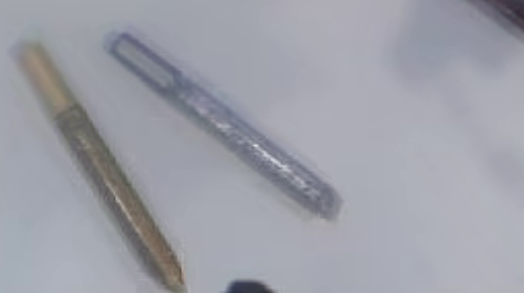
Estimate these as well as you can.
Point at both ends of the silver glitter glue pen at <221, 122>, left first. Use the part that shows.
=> <112, 36> and <338, 213>
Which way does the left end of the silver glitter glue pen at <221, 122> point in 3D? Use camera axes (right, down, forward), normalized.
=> x=-0.75, y=-0.61, z=-0.26
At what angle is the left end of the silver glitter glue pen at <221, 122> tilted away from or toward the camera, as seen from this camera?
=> toward by 13 deg
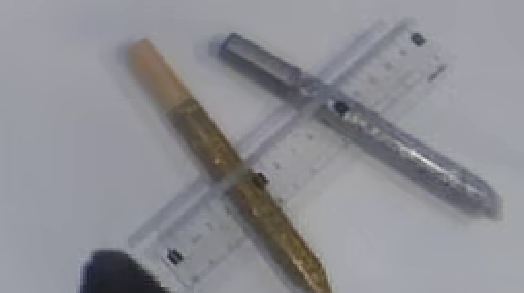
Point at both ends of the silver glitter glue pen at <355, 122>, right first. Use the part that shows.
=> <503, 213> and <223, 41>
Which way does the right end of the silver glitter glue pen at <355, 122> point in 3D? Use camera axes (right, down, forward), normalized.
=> x=0.82, y=0.55, z=0.18
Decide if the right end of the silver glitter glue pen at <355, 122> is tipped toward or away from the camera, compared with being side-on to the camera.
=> away
